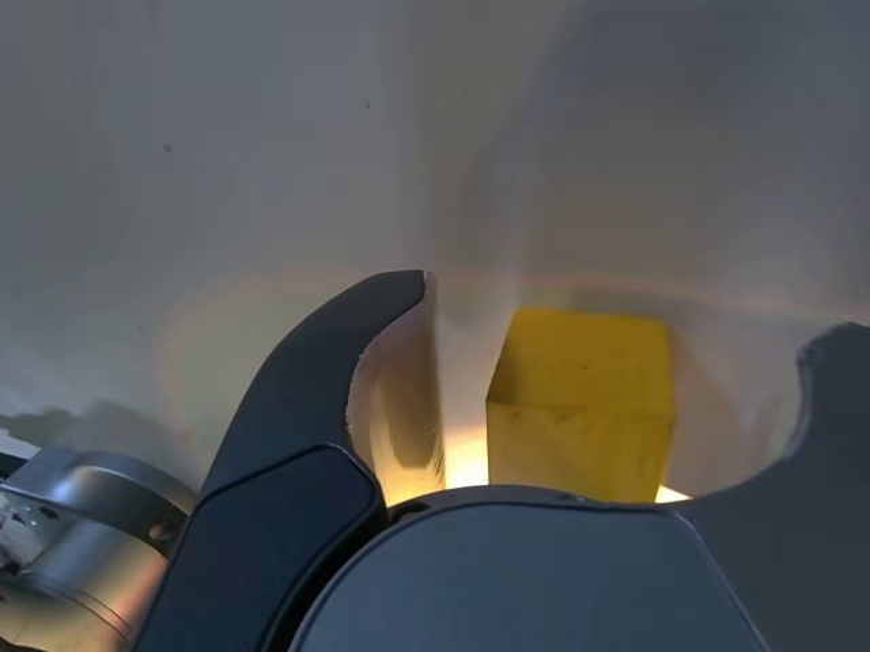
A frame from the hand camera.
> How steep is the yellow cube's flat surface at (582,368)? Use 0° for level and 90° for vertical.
89 degrees
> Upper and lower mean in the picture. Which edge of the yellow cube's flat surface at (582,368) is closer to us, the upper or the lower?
the lower edge
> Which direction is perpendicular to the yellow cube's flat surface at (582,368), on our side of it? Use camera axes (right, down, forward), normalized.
[-0.04, -0.82, -0.57]
